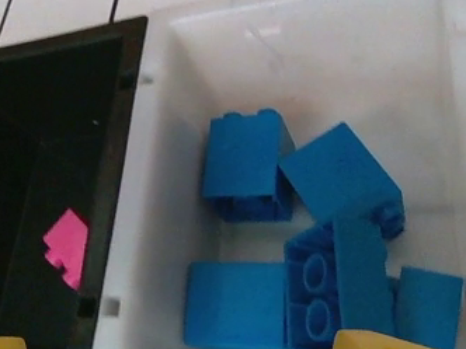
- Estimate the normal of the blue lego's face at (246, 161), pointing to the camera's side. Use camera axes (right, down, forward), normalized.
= (-0.27, -0.44, -0.86)
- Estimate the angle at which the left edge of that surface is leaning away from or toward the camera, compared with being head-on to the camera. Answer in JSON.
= {"direction": "away", "degrees": 17}
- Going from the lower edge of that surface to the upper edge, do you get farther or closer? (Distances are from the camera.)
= farther
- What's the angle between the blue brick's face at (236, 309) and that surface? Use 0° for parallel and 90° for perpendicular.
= 2 deg
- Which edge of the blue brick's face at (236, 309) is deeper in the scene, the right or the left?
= the left edge
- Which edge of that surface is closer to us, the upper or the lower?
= the lower edge
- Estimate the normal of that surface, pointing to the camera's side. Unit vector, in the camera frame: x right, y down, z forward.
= (-0.30, -0.41, -0.86)
